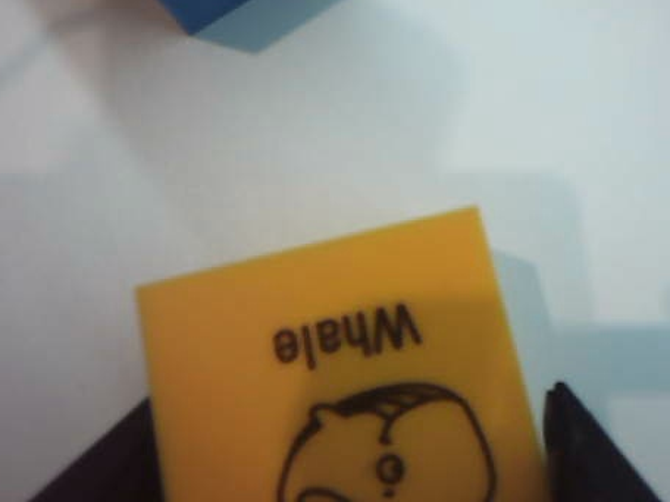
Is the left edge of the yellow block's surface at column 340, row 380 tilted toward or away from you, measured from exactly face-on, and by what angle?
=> 6 deg away from me.
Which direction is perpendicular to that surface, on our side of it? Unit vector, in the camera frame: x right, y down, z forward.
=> [-0.11, -0.08, -0.99]
